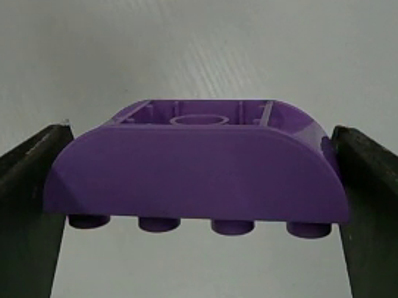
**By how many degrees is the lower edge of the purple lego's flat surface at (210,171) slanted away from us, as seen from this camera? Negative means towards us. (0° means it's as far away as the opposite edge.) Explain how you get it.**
Normal (right, down, forward): x=-0.15, y=0.29, z=-0.94
Result: 19

